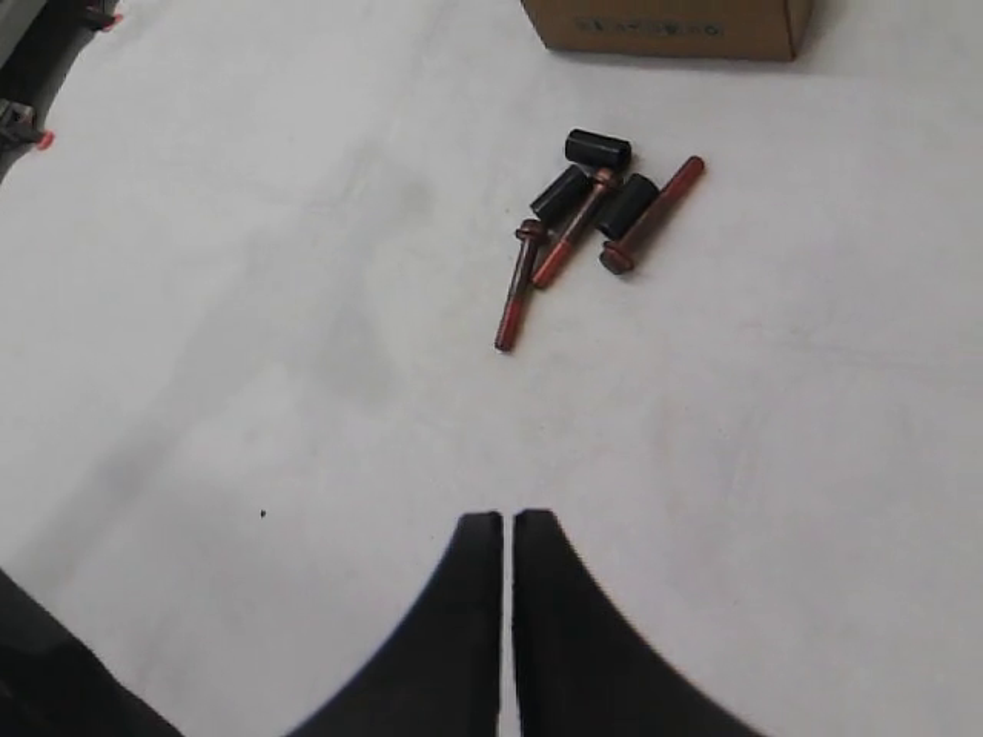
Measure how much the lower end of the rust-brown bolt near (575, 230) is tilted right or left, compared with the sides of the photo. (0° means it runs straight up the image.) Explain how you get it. Ends: lower (537, 288); upper (614, 171)
Result: 33° left.
